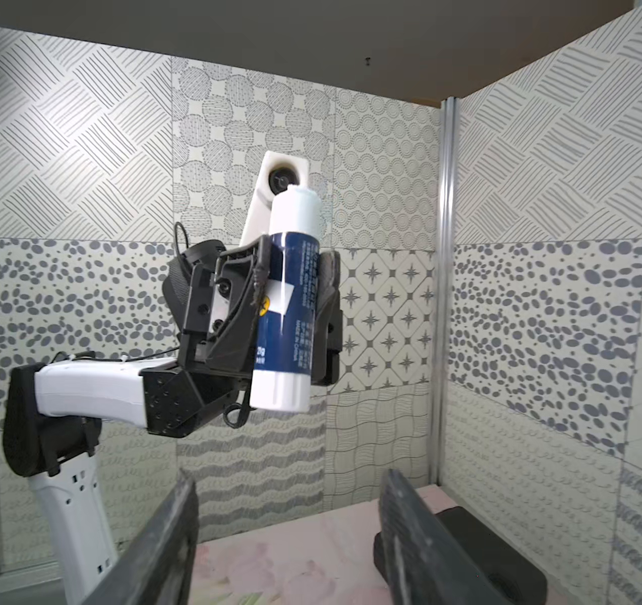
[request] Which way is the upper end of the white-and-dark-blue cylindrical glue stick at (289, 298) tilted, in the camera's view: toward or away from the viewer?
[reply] away from the viewer
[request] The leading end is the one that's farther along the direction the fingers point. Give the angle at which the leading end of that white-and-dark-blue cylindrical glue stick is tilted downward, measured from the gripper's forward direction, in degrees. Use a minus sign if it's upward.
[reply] -48
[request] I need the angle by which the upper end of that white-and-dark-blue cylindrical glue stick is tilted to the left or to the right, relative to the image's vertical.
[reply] 4 deg to the right
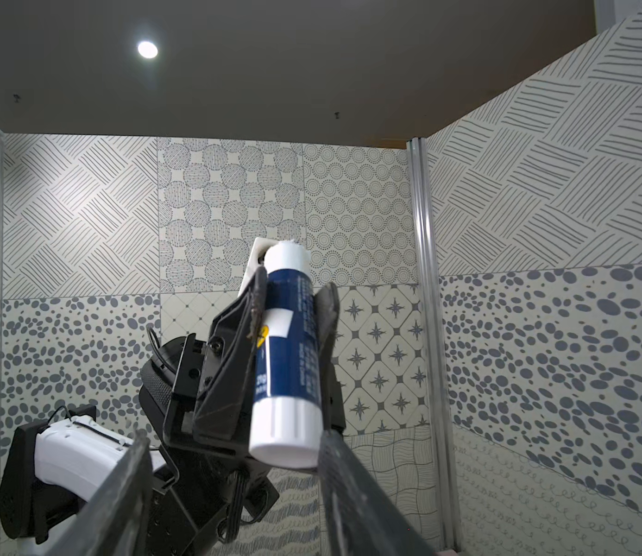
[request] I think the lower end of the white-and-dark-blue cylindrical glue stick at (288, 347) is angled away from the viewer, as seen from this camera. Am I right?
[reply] no
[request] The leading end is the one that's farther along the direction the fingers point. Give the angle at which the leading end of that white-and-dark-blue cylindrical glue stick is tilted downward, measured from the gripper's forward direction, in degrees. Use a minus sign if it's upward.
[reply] -23
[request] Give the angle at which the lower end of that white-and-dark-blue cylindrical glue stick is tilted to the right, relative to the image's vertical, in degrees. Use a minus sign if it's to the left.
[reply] 0
